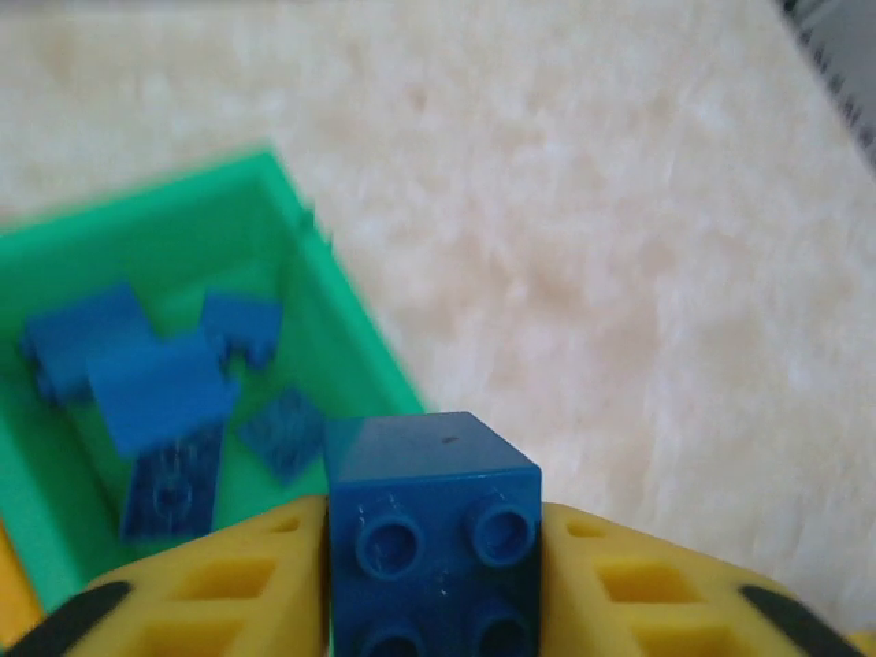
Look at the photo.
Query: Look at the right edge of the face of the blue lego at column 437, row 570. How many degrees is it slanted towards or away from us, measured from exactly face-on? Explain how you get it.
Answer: Normal (right, down, forward): x=0.19, y=0.05, z=-0.98
Result: 12° away.
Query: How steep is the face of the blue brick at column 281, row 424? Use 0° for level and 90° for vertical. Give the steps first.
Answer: Normal (right, down, forward): x=0.26, y=-0.22, z=-0.94
Up: x=0.31, y=-0.29, z=-0.91
Result: 6°.
